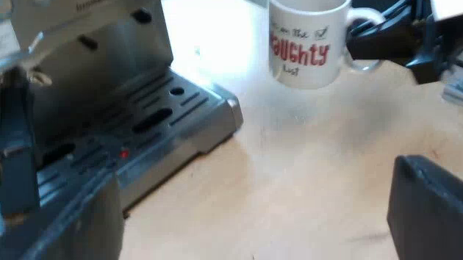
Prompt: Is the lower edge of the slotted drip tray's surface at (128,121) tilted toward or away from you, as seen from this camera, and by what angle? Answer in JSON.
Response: {"direction": "toward", "degrees": 47}

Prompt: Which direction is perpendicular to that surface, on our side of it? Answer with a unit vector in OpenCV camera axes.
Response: x=0.02, y=-0.71, z=-0.71

